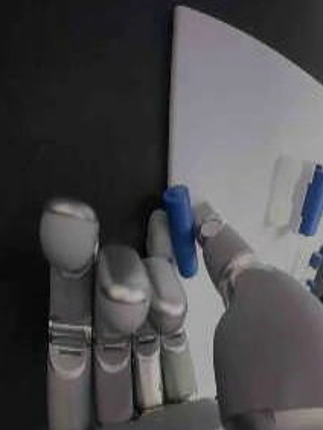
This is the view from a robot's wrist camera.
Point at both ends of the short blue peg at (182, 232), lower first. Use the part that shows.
(189, 278) and (175, 184)

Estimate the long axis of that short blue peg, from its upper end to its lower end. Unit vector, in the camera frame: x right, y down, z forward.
(0.22, 0.84, 0.50)

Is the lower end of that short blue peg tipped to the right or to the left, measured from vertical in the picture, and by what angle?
Right by 9°.

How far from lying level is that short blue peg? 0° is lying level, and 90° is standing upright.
1°.

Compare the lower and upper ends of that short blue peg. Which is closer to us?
Upper.

